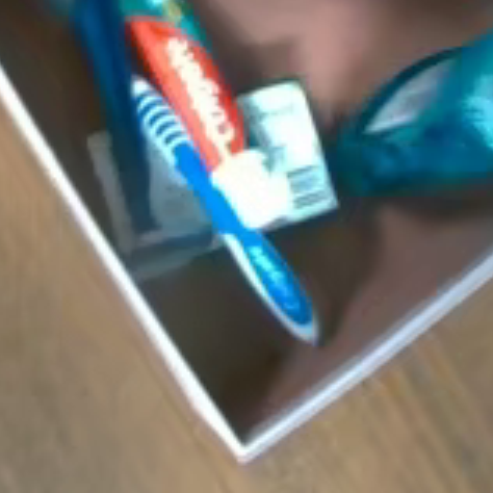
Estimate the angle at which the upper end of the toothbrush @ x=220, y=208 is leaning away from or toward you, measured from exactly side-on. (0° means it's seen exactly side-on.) Away by 8°
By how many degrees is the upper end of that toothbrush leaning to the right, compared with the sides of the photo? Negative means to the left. -36
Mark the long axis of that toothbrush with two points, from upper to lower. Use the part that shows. x=128, y=82 and x=316, y=341
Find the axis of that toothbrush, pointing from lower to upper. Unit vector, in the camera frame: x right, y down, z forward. (-0.60, -0.80, 0.09)
